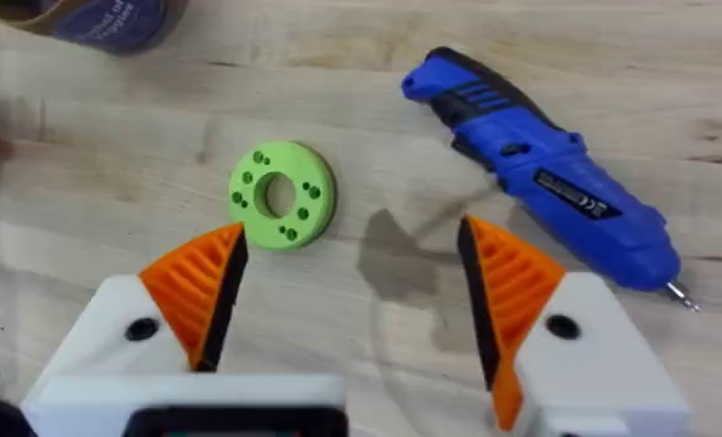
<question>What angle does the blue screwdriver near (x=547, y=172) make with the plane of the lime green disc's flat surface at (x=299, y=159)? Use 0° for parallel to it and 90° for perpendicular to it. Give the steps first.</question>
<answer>Ends: right (x=696, y=311); left (x=424, y=56)
Axis, left to right (right, down, forward): [0.66, 0.73, -0.18]
Other normal: [-0.28, 0.01, -0.96]
Result: 0°</answer>
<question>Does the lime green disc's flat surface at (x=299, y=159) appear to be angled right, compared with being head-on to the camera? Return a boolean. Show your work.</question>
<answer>Normal (right, down, forward): [-0.28, 0.01, -0.96]
Result: false</answer>
